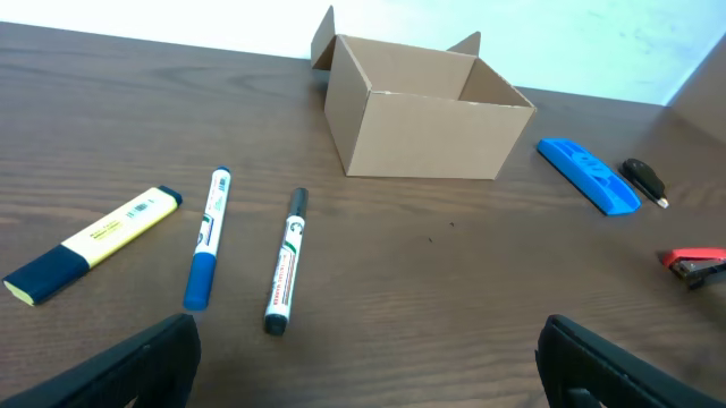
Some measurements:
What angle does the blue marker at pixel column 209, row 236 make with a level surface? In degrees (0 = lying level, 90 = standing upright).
2 degrees

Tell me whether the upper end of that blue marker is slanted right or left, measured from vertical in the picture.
Right

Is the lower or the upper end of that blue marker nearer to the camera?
The lower end

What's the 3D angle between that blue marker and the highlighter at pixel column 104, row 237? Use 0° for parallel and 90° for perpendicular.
32 degrees

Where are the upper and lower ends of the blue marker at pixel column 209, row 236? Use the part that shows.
column 223, row 167 and column 194, row 310

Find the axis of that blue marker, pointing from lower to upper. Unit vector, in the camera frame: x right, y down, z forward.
[-0.13, -0.71, 0.69]

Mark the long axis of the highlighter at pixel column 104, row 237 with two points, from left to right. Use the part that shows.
column 14, row 295 and column 175, row 190

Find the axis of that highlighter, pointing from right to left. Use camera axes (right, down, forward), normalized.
[-0.39, 0.53, -0.75]

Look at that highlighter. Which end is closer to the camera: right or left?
The left end

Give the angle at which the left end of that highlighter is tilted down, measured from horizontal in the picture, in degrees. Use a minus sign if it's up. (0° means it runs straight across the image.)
33

